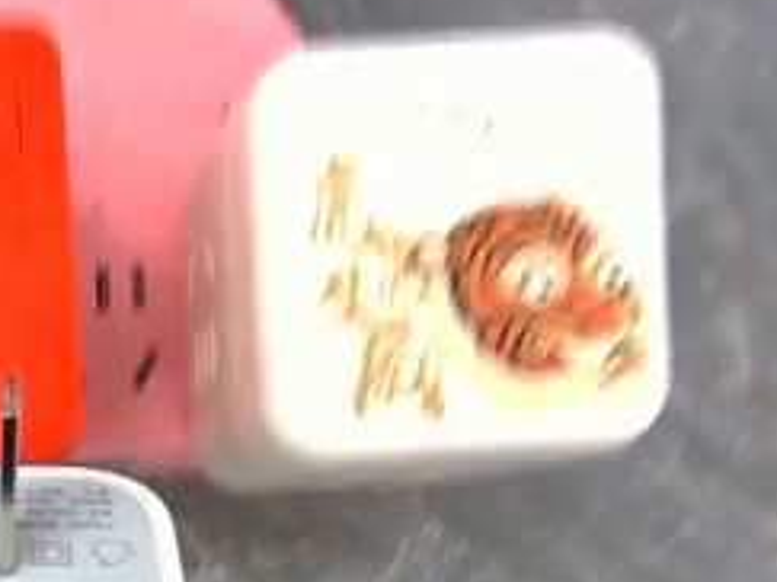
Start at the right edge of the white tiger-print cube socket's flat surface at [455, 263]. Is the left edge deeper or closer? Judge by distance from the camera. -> closer
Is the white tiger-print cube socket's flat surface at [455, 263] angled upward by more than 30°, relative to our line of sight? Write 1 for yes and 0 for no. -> 0
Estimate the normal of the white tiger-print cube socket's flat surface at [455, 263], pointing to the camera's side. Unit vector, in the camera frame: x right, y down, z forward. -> (0.34, -0.23, -0.91)
